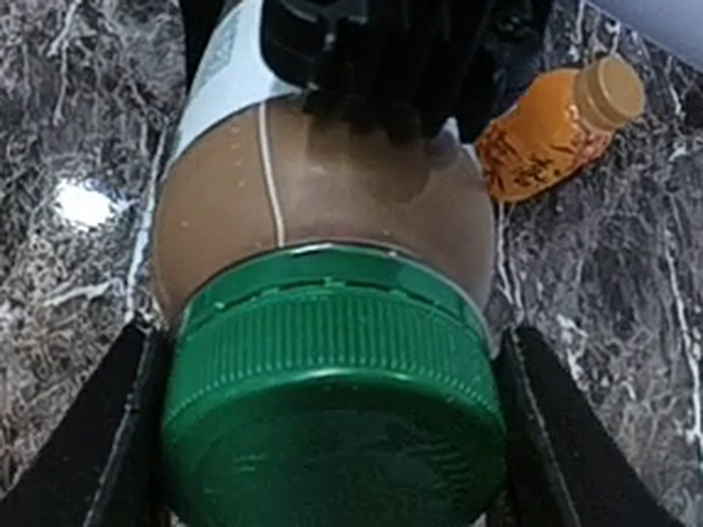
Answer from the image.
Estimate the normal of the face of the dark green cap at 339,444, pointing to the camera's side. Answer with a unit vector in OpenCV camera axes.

(0.11, 0.47, -0.88)

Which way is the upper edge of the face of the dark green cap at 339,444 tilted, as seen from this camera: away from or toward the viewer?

toward

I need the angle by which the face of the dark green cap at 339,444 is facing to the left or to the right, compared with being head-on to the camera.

7 deg right

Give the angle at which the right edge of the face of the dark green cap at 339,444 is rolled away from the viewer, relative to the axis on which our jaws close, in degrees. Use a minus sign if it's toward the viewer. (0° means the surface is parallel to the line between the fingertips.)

5

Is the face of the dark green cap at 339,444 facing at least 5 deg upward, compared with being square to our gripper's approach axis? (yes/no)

yes

